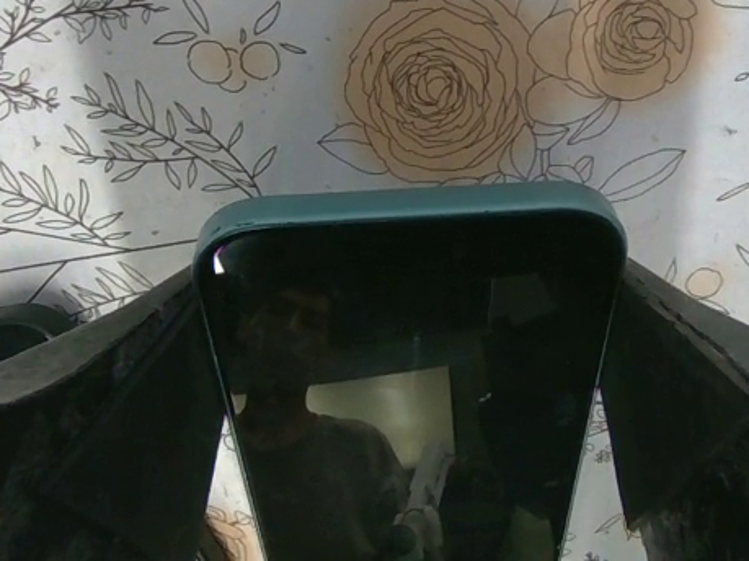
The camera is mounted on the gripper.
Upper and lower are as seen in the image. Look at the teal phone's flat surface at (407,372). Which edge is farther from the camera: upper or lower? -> The lower edge
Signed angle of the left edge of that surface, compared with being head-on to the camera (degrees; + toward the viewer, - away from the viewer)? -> 3
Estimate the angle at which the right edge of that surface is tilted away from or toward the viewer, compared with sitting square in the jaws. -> Away from the viewer by 3°
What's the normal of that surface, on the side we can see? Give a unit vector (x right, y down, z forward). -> x=0.00, y=0.59, z=-0.81
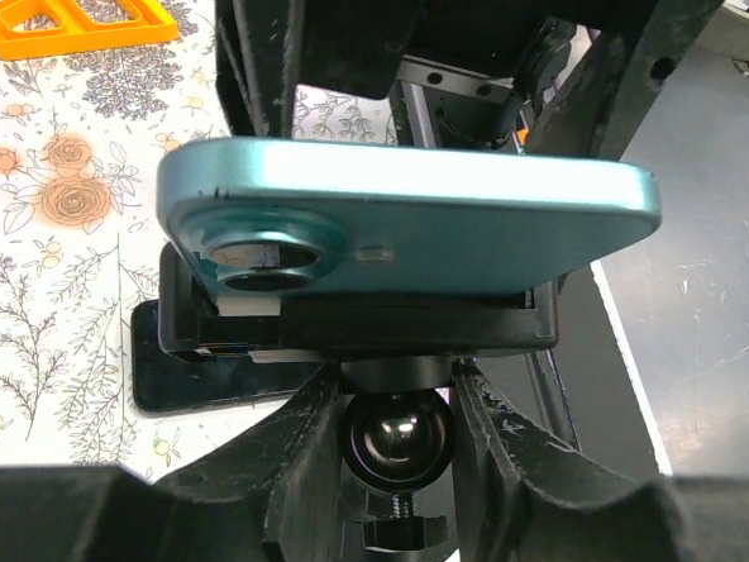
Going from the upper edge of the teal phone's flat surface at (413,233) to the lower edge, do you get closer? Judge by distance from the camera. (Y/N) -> N
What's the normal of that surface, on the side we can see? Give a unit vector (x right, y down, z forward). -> x=0.06, y=0.95, z=-0.31
